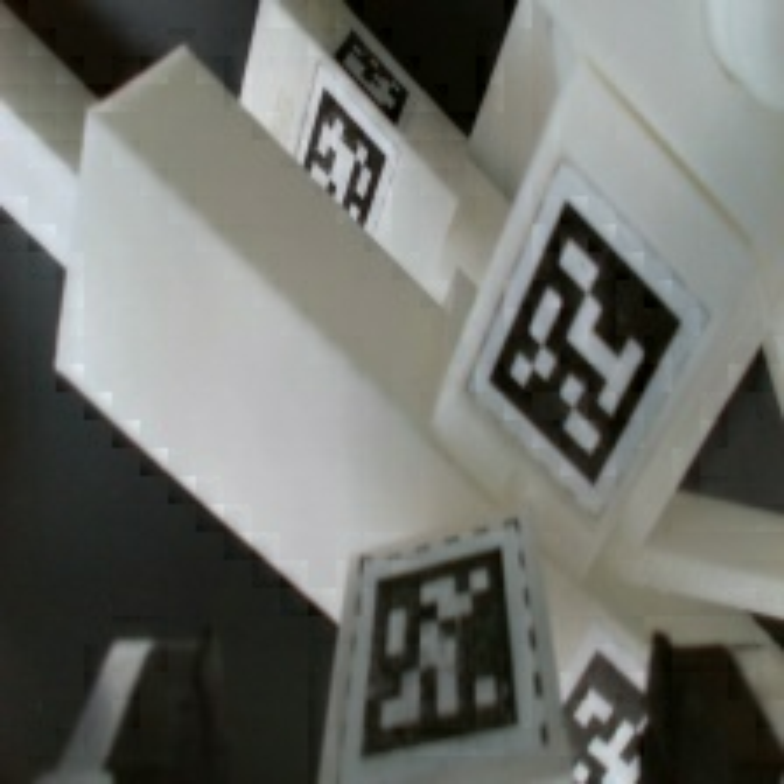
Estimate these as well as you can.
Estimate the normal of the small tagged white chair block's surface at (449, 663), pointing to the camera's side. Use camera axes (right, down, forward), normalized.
(-0.22, -0.87, -0.45)

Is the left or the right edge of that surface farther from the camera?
Left.

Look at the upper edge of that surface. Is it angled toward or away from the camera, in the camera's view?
Away.

